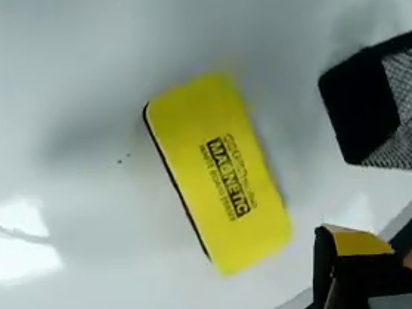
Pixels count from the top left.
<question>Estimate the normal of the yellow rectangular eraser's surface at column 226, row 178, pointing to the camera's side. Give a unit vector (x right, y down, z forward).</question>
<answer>[0.27, 0.06, -0.96]</answer>
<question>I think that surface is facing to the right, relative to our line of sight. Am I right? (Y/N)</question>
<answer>Y</answer>
